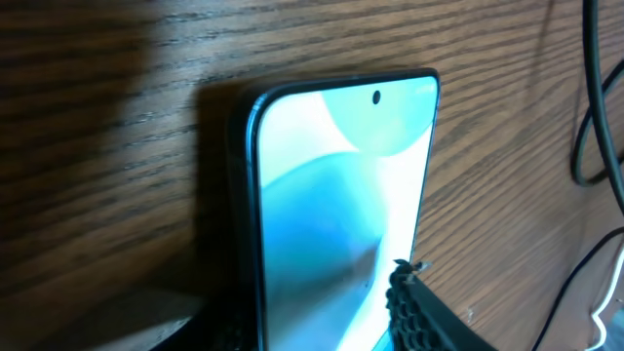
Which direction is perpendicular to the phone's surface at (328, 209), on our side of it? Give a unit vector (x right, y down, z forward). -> x=0.60, y=0.29, z=-0.75
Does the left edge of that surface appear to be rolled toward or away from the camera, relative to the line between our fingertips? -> Toward the camera
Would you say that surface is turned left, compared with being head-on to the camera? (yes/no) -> No
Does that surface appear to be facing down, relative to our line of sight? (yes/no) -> Yes
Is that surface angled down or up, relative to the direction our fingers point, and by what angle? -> 6° up
